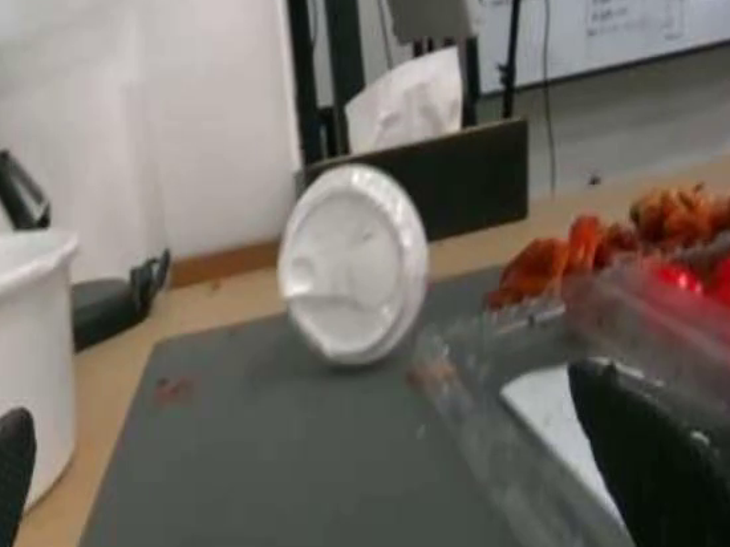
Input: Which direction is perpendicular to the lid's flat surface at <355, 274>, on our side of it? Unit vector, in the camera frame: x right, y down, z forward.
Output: (-0.22, 0.06, -0.97)
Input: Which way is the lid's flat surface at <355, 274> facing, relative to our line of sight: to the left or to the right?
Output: Left
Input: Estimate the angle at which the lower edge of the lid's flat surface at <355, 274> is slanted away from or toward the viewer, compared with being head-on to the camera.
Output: Away by 4°
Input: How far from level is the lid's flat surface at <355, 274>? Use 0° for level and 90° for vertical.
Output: 80°
